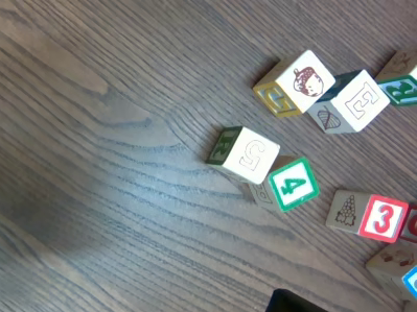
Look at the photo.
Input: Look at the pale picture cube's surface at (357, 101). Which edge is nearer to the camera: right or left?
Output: left
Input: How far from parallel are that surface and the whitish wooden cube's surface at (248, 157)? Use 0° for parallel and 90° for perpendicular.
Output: 2 deg
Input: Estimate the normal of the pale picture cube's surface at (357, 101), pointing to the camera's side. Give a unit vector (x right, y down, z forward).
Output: (0.37, 0.01, -0.93)
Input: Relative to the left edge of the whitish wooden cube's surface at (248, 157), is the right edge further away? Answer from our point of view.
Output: yes
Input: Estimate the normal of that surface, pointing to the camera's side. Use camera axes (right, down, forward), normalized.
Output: (0.37, 0.06, -0.93)
